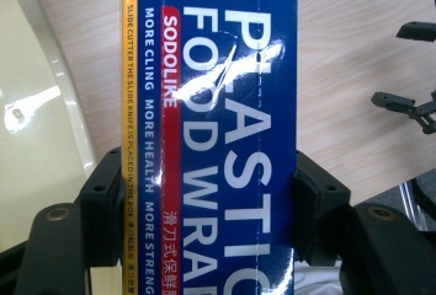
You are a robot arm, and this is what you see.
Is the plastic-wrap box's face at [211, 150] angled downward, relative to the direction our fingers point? No
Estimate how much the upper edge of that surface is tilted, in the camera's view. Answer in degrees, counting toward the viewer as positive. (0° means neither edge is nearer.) 1
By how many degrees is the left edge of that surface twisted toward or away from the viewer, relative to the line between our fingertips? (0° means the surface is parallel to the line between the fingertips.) Toward by 6°
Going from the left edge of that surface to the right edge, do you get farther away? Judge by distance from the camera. Yes
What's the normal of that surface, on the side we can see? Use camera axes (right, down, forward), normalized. [0.25, 0.00, -0.97]
